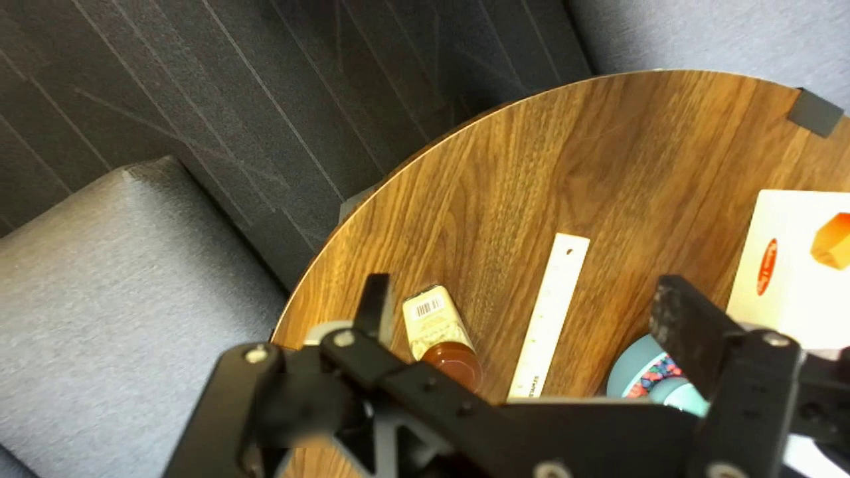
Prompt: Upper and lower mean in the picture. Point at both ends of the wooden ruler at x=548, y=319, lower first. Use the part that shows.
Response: x=520, y=406 and x=575, y=235

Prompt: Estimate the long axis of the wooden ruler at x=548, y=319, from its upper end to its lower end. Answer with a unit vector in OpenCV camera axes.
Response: x=-0.21, y=0.93, z=0.29

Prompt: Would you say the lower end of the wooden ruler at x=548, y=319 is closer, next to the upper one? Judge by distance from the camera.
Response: No

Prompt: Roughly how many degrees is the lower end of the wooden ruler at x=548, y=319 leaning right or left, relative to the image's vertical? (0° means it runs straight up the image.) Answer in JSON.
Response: {"direction": "left", "degrees": 18}

